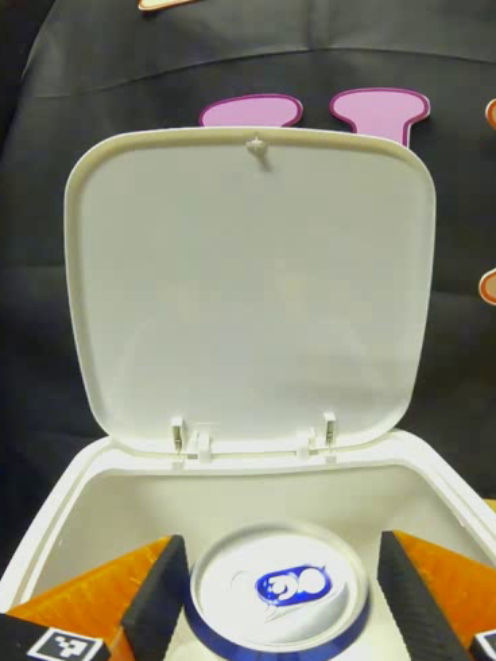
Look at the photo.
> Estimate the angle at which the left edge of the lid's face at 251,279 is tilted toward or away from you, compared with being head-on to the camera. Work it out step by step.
Normal (right, down, forward): [0.05, 0.34, -0.94]
Result: toward by 3 degrees
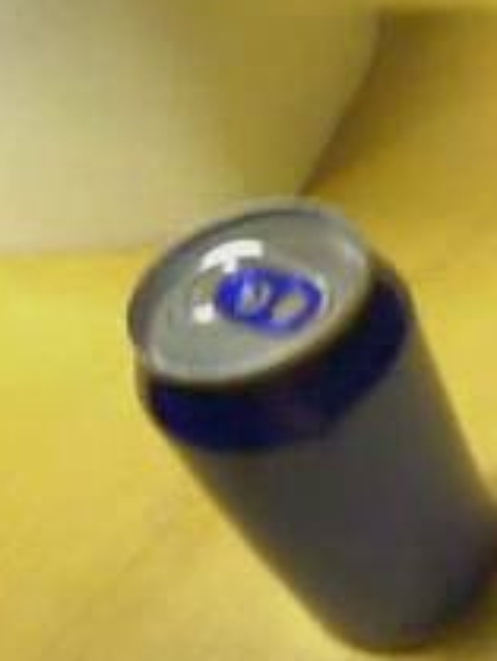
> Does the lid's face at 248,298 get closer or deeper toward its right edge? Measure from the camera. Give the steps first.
Normal (right, down, forward): [-0.27, -0.67, -0.69]
Result: closer
